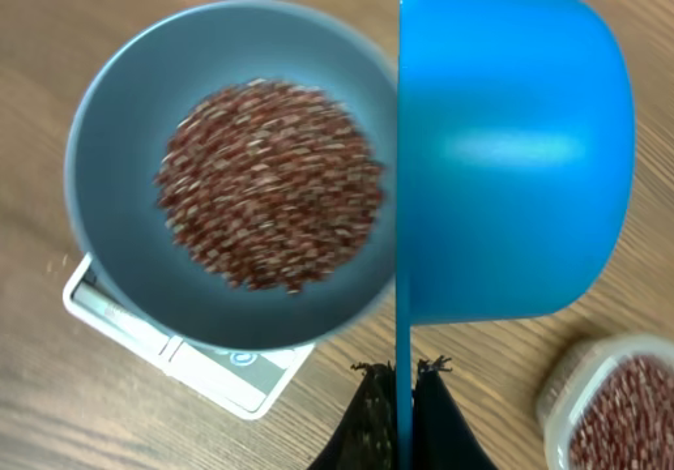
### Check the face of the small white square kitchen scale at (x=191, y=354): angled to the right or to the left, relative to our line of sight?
Left.

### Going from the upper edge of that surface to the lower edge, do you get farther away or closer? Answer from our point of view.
Farther away.

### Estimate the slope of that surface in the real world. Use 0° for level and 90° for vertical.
6°.

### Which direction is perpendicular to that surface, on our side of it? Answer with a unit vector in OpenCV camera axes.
x=-0.11, y=0.12, z=-0.99

